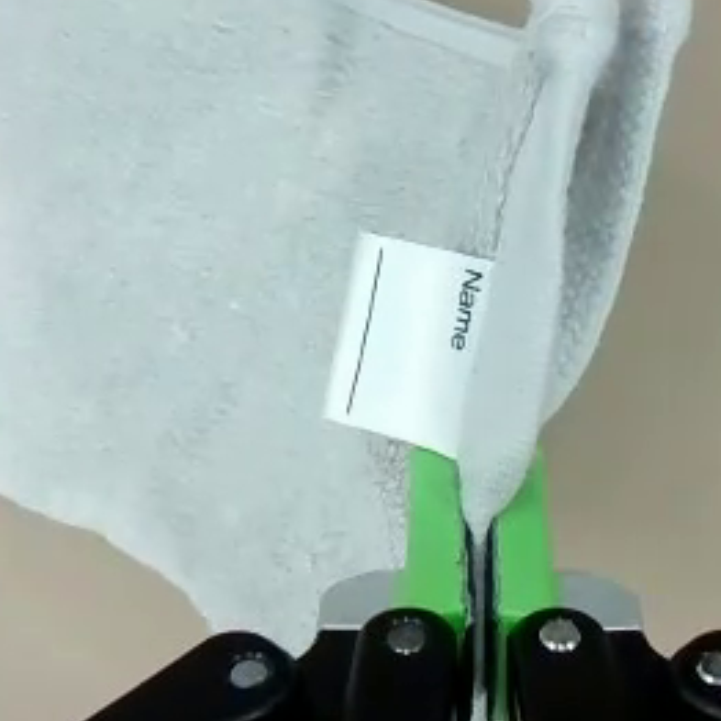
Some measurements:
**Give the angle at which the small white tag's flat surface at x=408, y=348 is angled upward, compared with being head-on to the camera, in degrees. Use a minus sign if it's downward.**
0

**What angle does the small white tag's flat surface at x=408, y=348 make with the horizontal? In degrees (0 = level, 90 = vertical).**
35°

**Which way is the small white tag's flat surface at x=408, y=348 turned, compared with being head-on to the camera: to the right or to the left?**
left

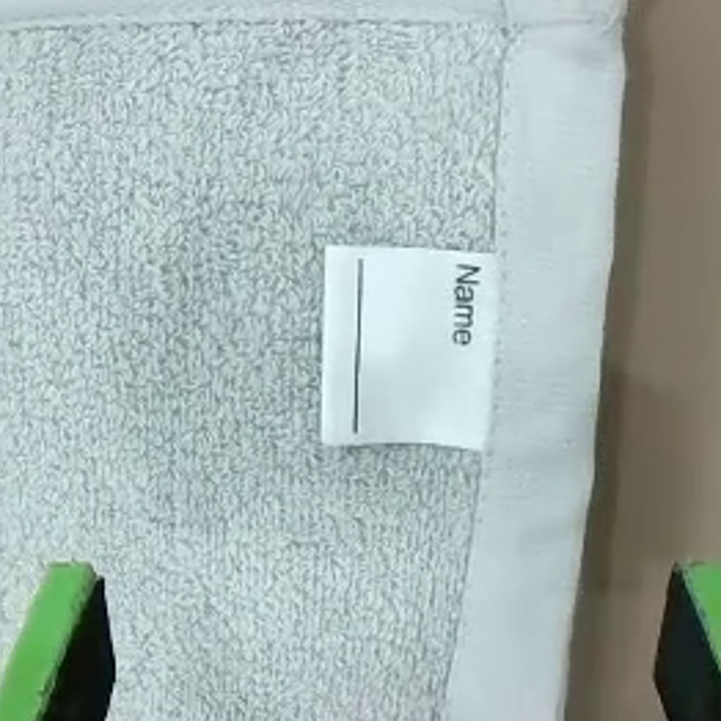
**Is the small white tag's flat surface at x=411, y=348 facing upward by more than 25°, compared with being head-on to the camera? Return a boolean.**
false

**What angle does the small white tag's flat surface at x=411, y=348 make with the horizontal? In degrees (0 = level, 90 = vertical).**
3°

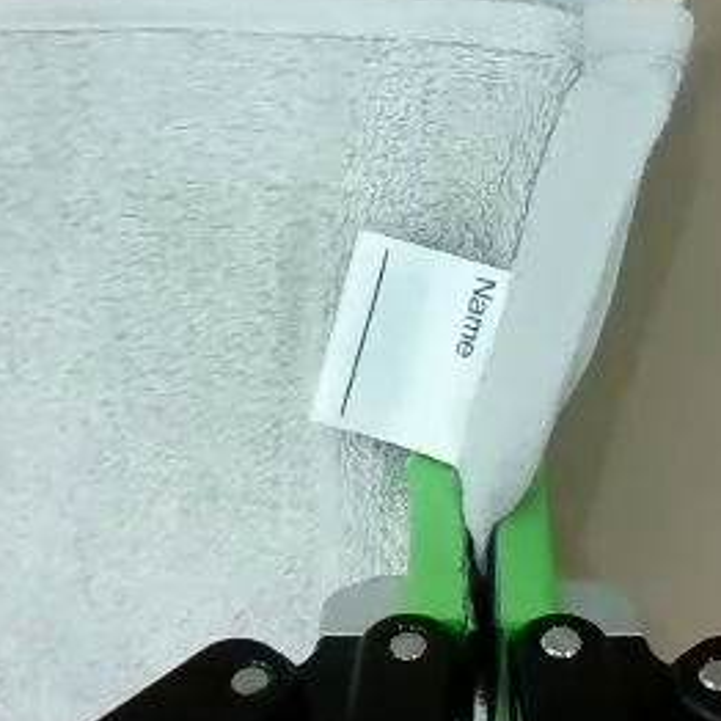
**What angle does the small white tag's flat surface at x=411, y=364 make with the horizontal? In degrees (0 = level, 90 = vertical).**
32°

